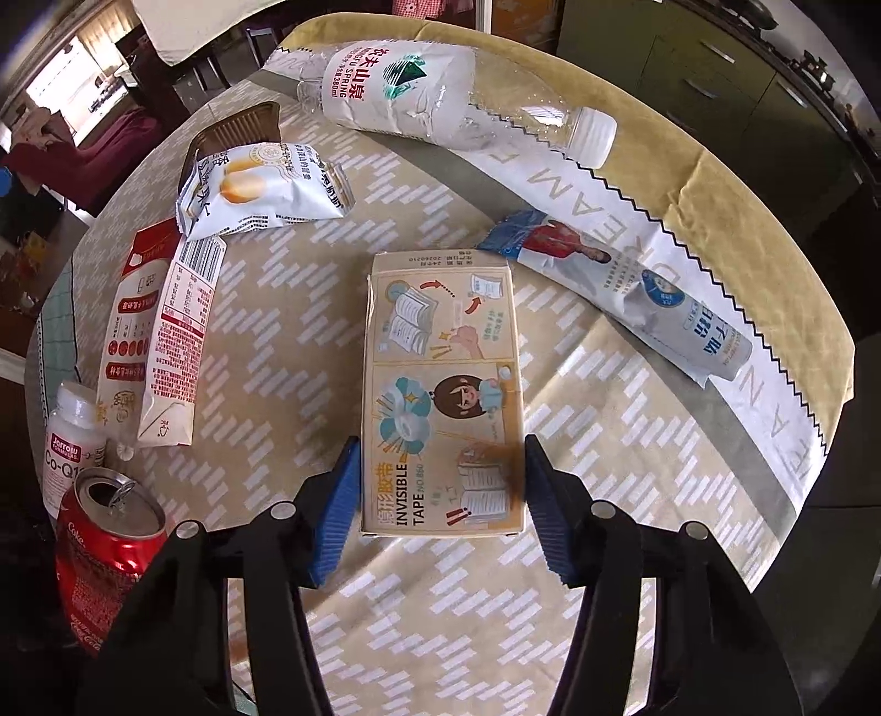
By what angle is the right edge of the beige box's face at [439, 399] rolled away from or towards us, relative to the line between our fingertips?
4 degrees towards
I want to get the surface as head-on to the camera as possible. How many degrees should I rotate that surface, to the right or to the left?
turn it 4 degrees right
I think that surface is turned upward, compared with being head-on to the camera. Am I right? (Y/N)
Y
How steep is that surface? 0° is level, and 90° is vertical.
2 degrees
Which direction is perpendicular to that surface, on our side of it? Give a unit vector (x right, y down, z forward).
[-0.06, -0.29, -0.96]
